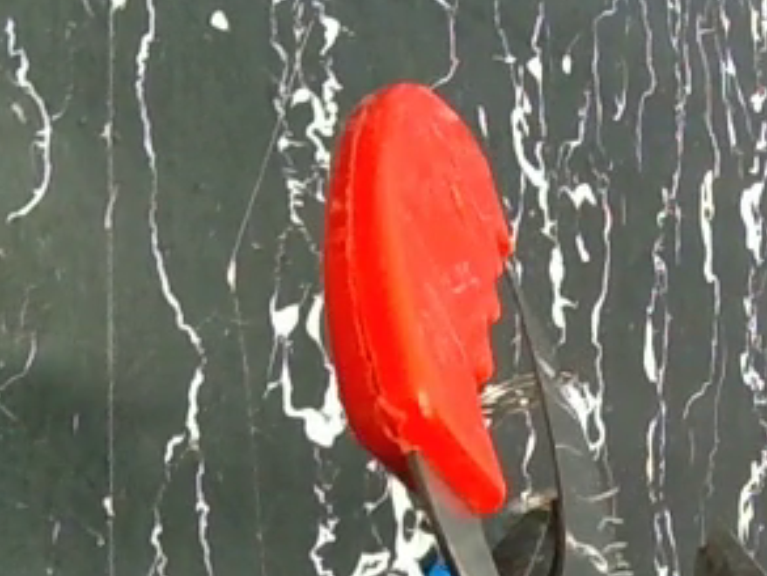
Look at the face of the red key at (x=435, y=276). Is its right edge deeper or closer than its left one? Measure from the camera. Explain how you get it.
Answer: Normal (right, down, forward): (0.83, -0.39, -0.40)
Result: Deeper
